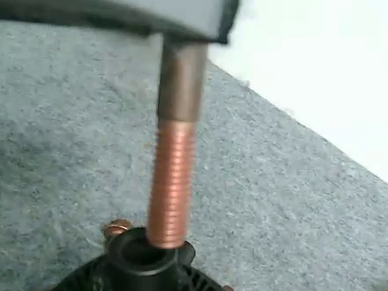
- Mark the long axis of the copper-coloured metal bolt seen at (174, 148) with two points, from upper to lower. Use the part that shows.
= (185, 42) and (163, 248)
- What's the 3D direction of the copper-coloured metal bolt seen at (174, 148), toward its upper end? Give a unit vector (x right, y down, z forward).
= (0.11, -0.98, -0.17)
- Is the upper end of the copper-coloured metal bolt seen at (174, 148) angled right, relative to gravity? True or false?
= False.
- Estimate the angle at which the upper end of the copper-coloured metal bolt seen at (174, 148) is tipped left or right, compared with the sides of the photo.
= Right by 6 degrees.
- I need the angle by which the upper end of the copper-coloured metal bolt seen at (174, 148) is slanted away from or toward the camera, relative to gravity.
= Away by 23 degrees.
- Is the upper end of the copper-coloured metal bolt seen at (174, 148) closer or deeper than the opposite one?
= Closer.
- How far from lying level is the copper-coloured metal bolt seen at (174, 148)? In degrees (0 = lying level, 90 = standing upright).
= 61 degrees.
